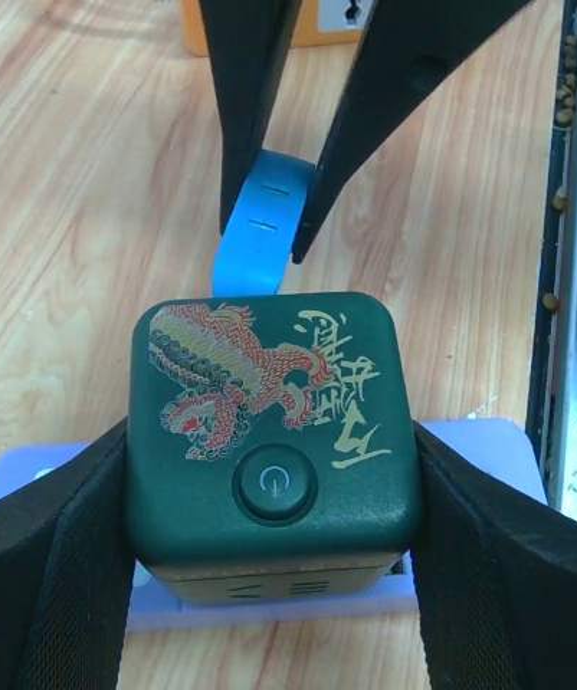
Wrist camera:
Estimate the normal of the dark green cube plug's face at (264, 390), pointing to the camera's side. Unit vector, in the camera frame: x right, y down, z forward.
[0.03, -0.44, -0.90]
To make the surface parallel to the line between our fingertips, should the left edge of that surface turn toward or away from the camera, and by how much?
Turn it away from the camera by 1 degree.
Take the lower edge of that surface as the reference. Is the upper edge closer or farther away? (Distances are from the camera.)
Farther away.
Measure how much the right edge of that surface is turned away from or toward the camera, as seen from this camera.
0 degrees.
